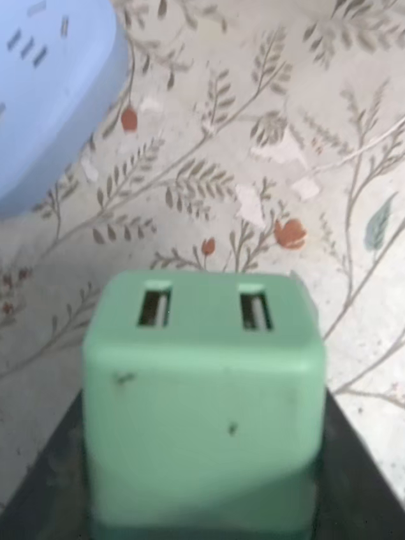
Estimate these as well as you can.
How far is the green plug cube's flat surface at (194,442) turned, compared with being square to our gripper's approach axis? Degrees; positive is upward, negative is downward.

14

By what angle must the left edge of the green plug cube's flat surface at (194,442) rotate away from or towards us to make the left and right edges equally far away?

turn it towards us by 3°

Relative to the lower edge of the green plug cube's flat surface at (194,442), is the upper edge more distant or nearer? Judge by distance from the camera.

nearer

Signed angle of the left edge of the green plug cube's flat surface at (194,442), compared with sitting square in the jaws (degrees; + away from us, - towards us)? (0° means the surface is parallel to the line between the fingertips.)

2

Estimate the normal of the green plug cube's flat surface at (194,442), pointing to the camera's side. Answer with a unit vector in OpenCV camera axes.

[-0.02, 0.44, -0.90]

